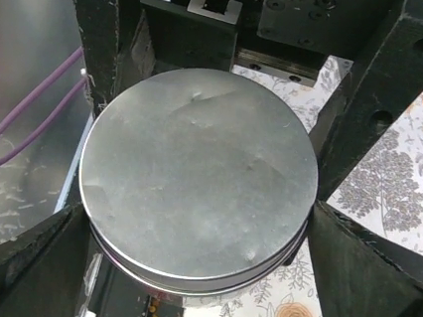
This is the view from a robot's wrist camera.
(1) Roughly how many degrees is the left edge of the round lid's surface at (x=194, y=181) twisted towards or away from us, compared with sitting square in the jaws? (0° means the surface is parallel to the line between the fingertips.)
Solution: towards us by 4°
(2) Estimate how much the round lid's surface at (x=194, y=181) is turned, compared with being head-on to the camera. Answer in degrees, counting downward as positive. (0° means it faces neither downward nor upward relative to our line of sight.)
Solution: -27
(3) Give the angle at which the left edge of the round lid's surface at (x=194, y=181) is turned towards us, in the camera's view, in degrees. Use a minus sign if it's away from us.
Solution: 3
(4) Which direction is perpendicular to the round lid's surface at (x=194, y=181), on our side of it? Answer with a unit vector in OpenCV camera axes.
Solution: (0.08, -0.49, -0.87)
